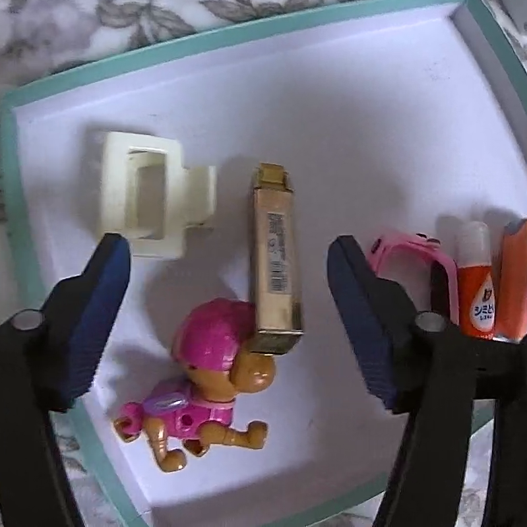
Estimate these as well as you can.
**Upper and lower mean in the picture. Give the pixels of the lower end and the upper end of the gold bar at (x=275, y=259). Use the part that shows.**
(x=278, y=355) and (x=270, y=162)

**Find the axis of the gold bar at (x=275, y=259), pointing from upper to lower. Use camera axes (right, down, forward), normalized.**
[0.02, 0.83, -0.55]

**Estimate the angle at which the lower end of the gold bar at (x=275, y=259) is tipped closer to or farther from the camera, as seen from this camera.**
36 deg closer

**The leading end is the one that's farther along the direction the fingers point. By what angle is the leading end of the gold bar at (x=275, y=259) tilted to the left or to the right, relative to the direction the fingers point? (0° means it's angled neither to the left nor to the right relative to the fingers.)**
3 deg right

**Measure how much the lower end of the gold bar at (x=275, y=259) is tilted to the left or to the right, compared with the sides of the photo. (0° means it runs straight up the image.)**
2 deg right

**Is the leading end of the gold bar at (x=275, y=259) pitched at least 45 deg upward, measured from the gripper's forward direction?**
No

